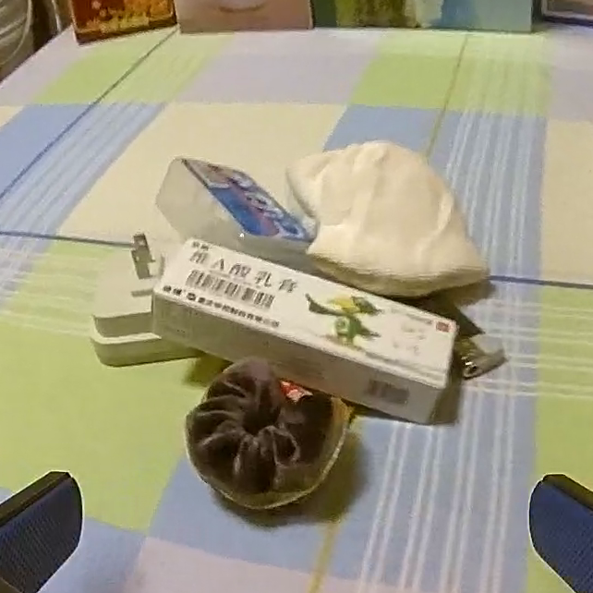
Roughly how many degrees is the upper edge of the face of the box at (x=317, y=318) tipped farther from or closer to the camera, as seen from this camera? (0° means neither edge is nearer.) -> 42 degrees farther from the camera
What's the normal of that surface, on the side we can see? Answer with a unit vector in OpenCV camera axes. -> (0.14, -0.69, -0.71)
